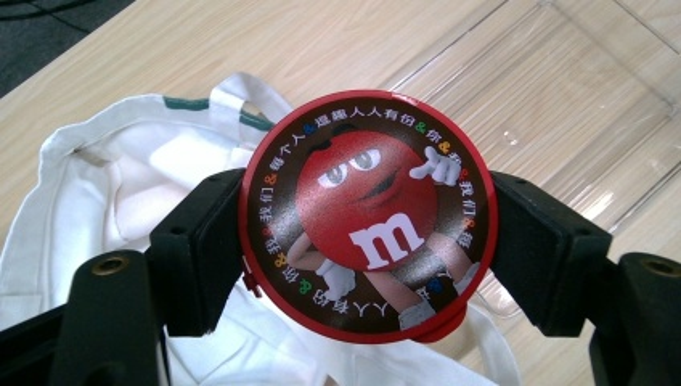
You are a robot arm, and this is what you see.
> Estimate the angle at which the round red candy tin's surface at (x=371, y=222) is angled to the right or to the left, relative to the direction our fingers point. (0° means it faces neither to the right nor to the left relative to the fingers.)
1 degree left
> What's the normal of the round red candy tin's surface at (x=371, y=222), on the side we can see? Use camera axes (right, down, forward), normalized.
x=-0.01, y=-0.18, z=-0.98
